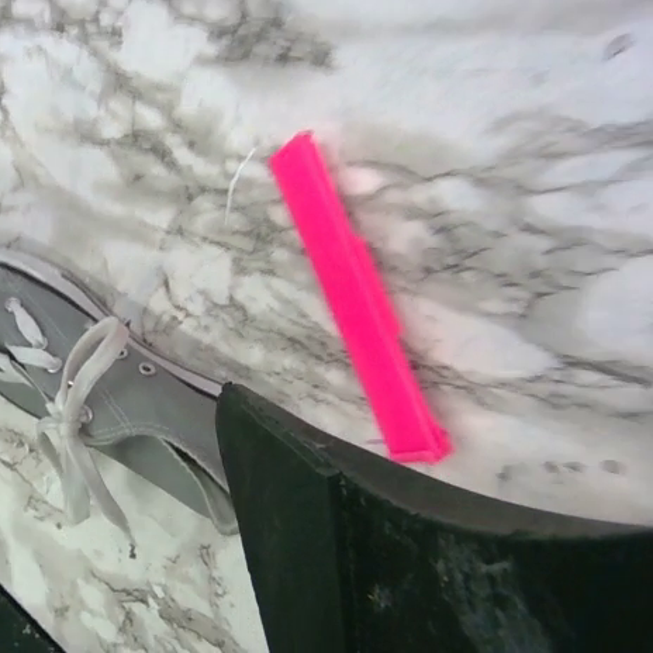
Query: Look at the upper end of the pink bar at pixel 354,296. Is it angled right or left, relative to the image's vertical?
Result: Left.
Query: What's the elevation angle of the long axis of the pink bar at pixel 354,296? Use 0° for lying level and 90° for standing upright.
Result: 1 degree.
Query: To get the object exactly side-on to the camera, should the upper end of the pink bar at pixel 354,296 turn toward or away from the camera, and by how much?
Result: Turn it 4 degrees toward the camera.
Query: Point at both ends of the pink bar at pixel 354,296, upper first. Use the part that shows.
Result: 287,139 and 425,464
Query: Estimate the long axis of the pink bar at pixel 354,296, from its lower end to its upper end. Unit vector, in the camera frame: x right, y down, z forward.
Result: [-0.35, -0.93, 0.04]
